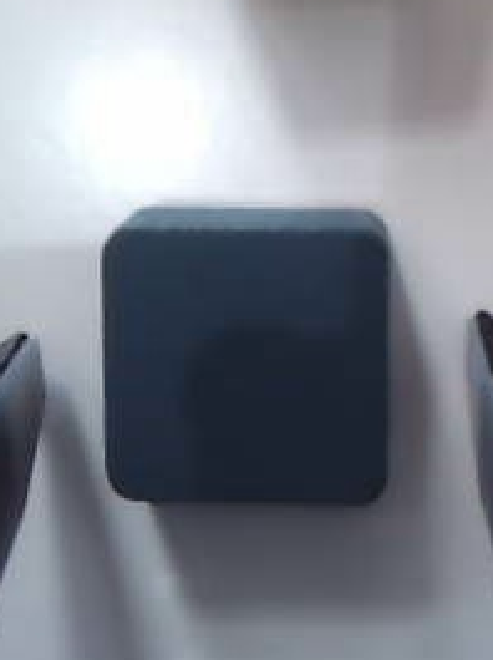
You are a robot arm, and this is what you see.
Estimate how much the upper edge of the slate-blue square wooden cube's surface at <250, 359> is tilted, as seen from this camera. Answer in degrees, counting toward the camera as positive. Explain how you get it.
Normal (right, down, forward): [-0.12, 0.28, -0.95]
Result: 18
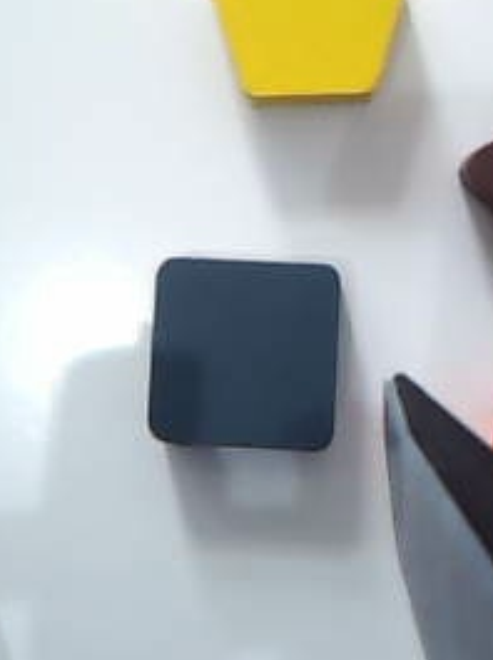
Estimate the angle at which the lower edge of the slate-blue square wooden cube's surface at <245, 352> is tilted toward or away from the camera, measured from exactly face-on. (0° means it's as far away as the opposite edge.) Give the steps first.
Normal (right, down, forward): [-0.08, 0.06, -0.99]
Result: away from the camera by 4 degrees
